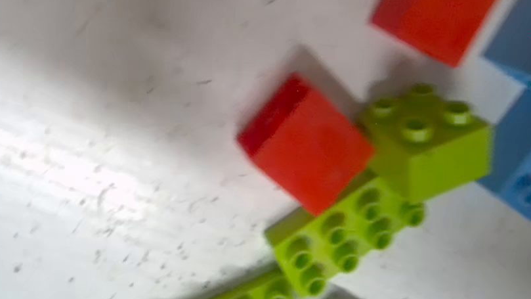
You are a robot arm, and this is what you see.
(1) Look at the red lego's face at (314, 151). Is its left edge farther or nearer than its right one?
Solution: Nearer.
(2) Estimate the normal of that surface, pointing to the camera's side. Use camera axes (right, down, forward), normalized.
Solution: [0.40, 0.45, -0.80]
